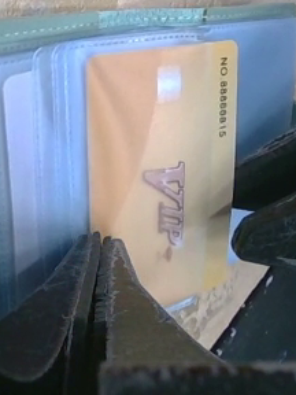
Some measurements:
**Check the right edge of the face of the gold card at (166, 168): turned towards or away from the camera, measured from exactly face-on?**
Away

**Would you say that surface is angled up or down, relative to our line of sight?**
Down

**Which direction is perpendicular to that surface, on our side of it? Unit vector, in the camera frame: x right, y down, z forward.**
x=0.58, y=0.34, z=-0.74

